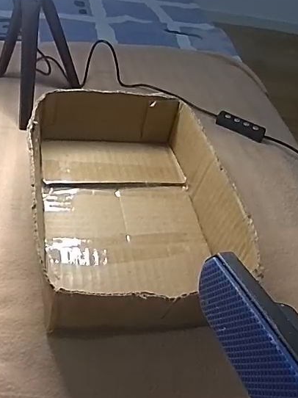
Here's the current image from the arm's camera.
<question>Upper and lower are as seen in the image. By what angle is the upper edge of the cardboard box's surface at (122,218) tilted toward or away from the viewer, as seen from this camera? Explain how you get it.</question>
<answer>Normal (right, down, forward): [0.22, -0.72, -0.66]
Result: away by 45°</answer>
